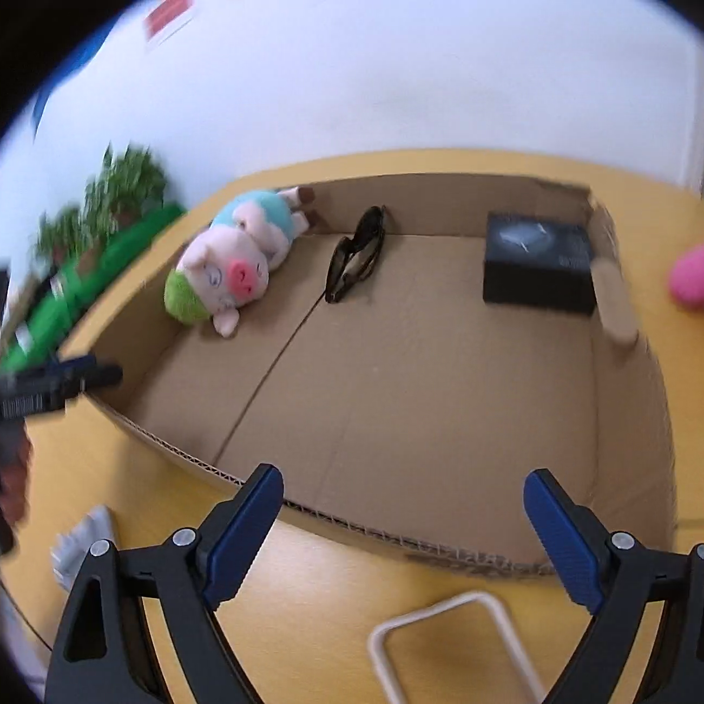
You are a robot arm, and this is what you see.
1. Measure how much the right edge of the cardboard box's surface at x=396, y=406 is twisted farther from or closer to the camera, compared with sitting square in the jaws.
8 deg closer
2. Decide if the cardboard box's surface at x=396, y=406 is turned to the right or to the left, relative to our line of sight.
Left
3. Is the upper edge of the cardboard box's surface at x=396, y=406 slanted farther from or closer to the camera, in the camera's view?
Farther
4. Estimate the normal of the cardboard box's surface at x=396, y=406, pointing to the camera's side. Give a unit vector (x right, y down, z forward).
[-0.25, -0.65, -0.71]
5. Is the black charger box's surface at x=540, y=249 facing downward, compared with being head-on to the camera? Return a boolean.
False
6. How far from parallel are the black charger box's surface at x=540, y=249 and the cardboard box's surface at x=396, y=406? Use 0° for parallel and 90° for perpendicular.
0 deg
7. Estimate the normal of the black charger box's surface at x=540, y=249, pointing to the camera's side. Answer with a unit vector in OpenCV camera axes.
[-0.25, -0.66, -0.71]
